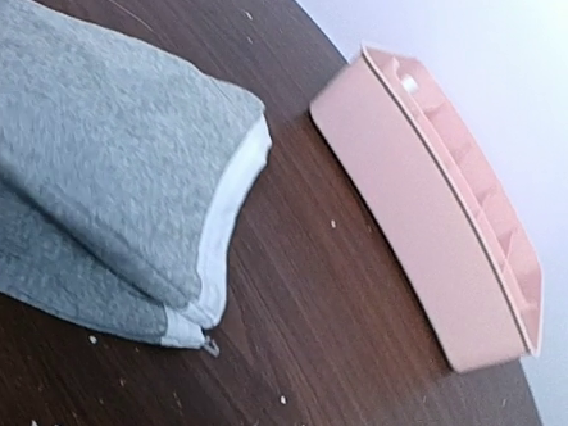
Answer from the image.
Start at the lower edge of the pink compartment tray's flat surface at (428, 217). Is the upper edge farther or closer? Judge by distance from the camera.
closer
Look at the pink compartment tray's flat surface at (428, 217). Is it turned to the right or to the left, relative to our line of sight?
to the left
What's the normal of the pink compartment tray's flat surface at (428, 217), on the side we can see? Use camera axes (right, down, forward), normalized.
[-0.59, 0.28, -0.76]
